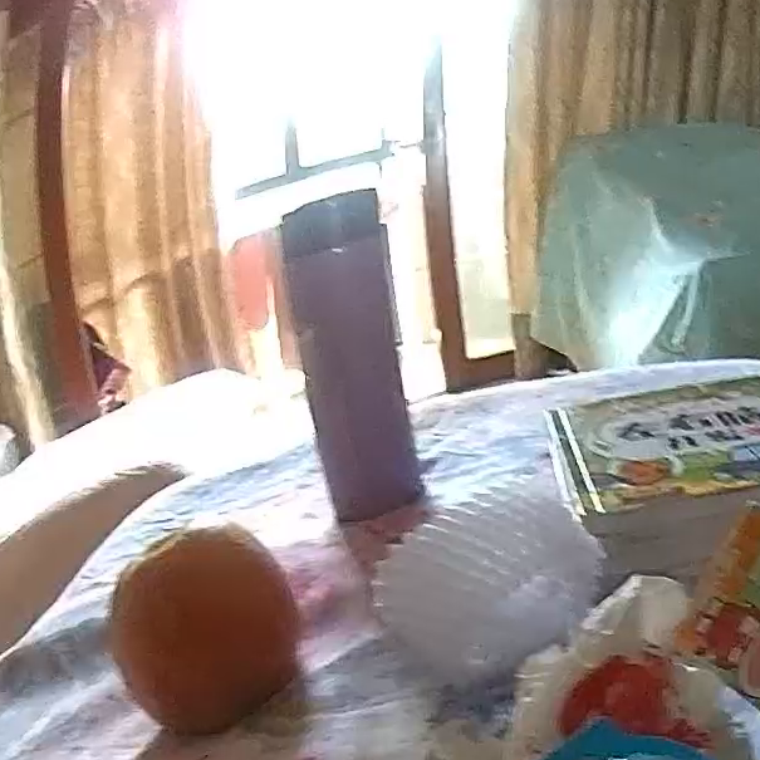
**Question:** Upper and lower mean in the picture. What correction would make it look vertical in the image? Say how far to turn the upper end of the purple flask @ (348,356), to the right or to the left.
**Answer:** turn it to the right by 11°

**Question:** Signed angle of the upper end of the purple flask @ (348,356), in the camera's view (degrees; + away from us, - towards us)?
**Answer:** -6

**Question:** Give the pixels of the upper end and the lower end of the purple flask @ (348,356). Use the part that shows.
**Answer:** (323,199) and (386,513)

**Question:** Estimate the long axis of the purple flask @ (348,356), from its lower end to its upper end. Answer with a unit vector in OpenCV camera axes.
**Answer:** x=-0.26, y=-0.96, z=-0.13

